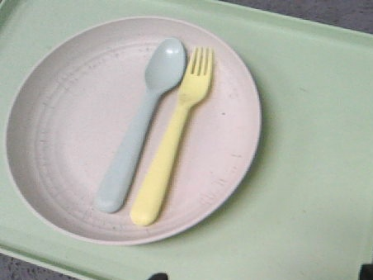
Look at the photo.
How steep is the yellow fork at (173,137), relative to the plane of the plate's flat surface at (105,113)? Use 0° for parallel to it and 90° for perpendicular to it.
1°.
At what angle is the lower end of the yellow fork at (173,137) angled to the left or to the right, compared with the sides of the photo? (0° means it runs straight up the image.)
Left by 21°.
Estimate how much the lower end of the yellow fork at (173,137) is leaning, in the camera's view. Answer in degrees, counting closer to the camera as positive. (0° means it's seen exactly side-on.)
25
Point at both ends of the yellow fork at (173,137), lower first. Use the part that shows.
(138,225) and (208,47)
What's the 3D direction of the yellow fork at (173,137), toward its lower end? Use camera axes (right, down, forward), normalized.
x=-0.33, y=0.85, z=-0.41
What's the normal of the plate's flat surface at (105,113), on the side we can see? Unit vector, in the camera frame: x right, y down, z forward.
x=-0.17, y=-0.46, z=-0.87
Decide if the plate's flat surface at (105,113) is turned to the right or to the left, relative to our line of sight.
Left.
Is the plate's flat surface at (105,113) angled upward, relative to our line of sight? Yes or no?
Yes.
